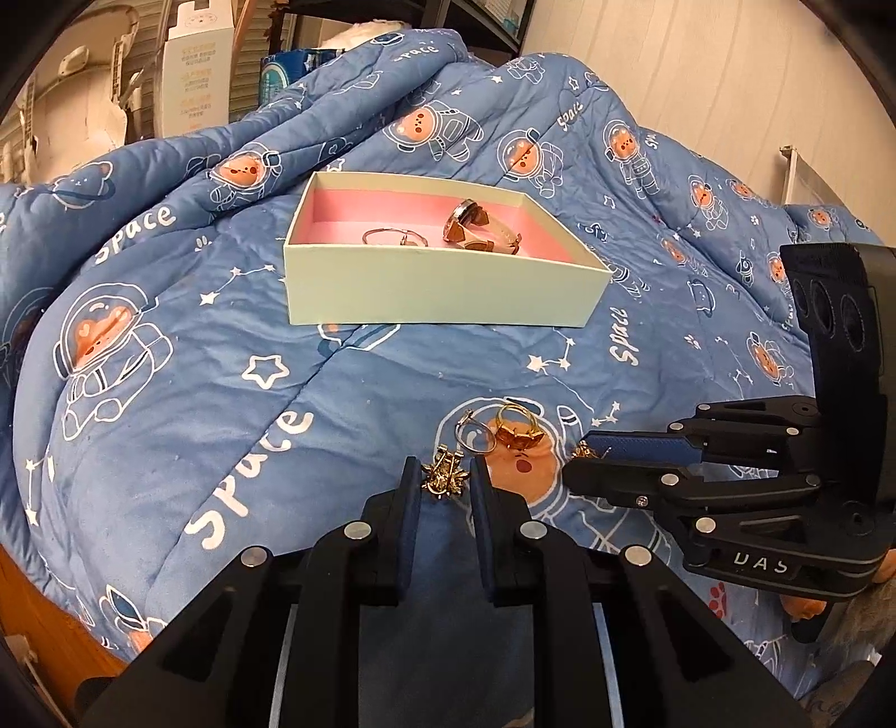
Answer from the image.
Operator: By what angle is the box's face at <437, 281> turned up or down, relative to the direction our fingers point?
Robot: 34 degrees down.
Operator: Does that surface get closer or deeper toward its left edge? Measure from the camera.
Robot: Closer.
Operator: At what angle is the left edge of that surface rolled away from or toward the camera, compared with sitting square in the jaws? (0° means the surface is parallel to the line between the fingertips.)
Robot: 13 degrees toward.
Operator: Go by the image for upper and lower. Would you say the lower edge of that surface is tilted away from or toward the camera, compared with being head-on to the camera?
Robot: Away.
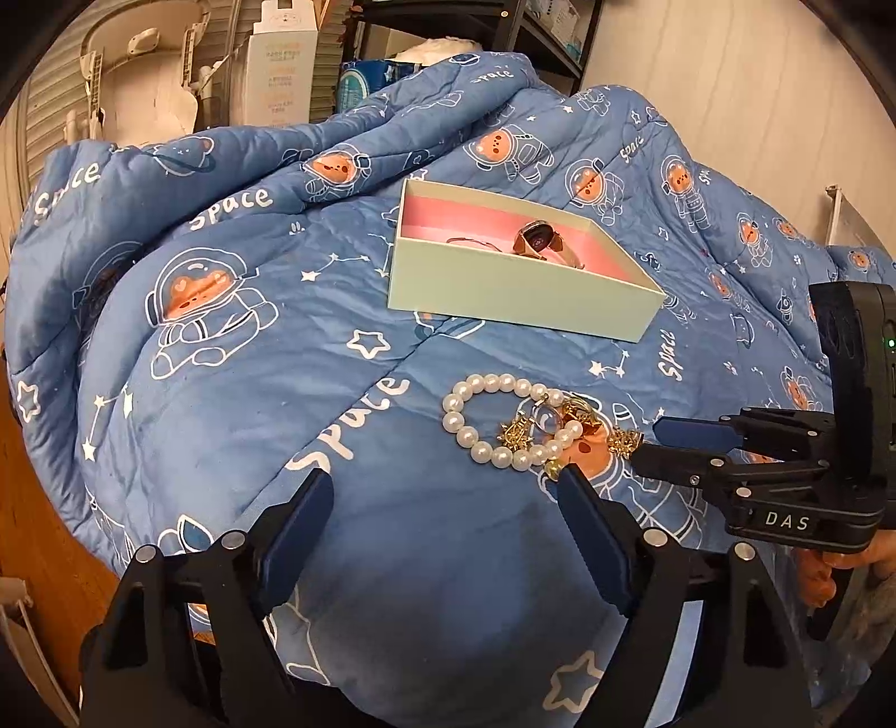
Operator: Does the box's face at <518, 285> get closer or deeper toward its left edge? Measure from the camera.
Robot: Closer.
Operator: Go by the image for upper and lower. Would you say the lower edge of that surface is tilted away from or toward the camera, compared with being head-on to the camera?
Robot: Away.
